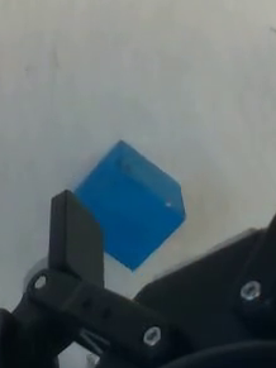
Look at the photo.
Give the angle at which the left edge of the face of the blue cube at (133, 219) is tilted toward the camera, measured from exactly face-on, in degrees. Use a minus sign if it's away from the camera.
-1
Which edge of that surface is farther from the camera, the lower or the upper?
the lower edge
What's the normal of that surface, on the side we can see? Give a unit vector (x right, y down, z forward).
(-0.01, 0.41, -0.91)
